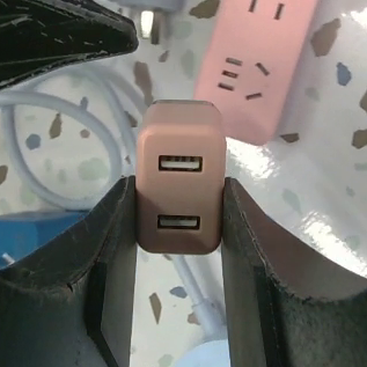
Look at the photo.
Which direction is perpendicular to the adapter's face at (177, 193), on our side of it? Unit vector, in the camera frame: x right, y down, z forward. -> (0.01, 0.30, -0.95)
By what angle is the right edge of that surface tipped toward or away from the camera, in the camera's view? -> 0°.
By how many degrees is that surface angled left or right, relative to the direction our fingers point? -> Right by 1°.
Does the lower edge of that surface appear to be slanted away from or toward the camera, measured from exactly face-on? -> Away from the camera.
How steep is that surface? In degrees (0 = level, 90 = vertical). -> 34°.
